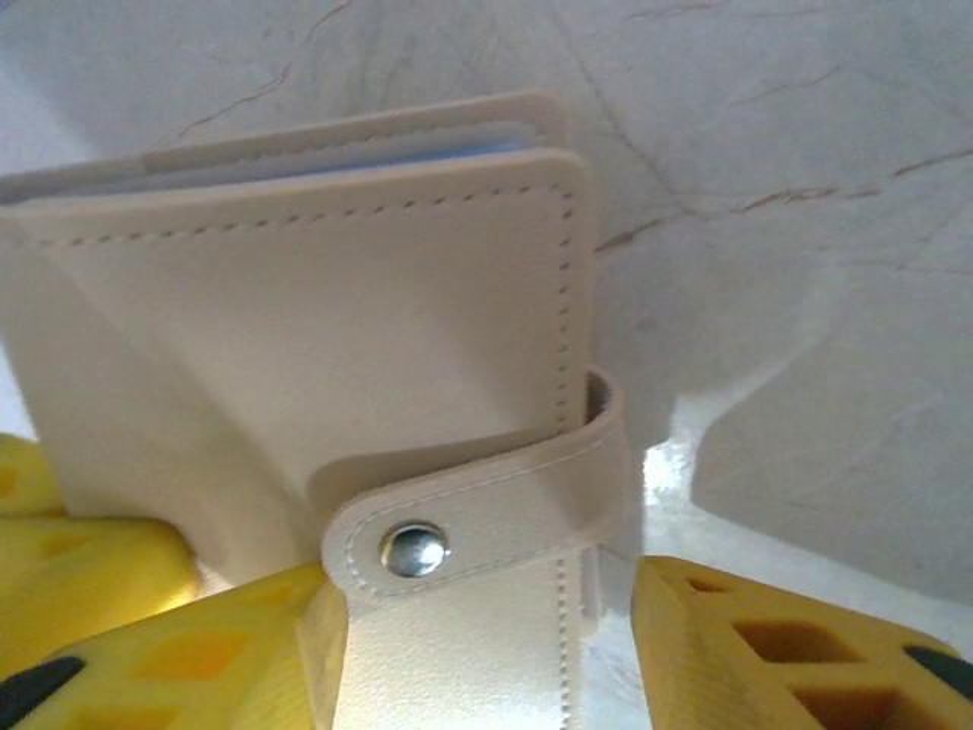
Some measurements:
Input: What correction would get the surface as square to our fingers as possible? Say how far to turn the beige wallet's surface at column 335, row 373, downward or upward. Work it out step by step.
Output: Normal (right, down, forward): (0.03, 0.49, -0.87)
Fingers: (-0.01, -0.44, 0.90)
Result: turn it upward by 3 degrees
